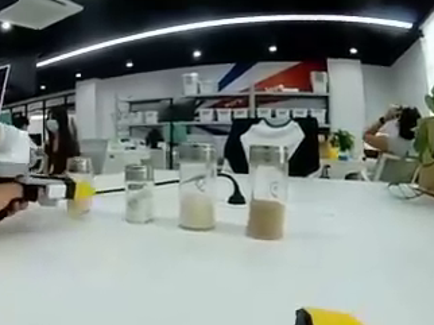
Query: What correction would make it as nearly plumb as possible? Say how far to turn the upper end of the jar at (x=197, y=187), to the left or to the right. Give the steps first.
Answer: Ends: upper (x=199, y=144); lower (x=194, y=229)
Axis, lower to upper (right, down, forward): [0.05, -1.00, -0.07]
Up: [0.01, -1.00, -0.06]
Result: Turn it left by 2 deg
